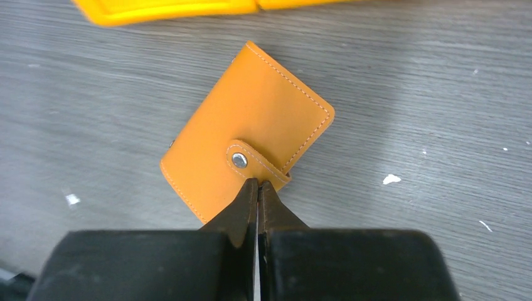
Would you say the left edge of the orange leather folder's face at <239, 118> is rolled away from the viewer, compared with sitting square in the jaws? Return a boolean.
True
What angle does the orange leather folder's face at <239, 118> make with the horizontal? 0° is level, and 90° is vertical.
11 degrees
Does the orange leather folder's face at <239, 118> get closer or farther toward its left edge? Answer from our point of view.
Farther
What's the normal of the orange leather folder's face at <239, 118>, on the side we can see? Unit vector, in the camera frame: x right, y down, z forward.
x=-0.38, y=0.02, z=-0.92
